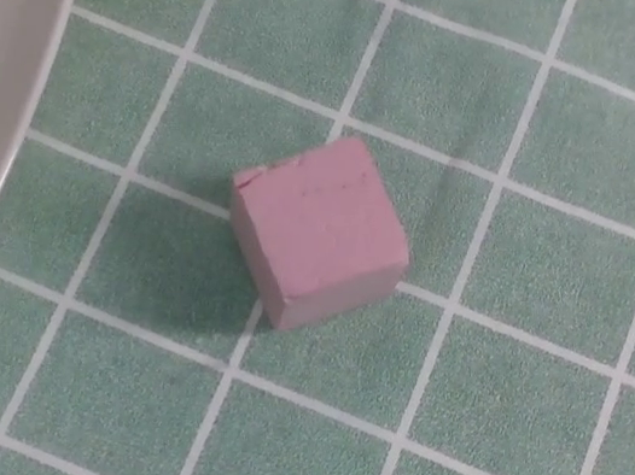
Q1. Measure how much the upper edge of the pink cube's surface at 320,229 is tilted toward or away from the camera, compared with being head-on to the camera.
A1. away from the camera by 20°

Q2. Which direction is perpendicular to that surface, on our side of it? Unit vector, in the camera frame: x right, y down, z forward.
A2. x=0.11, y=-0.33, z=-0.94

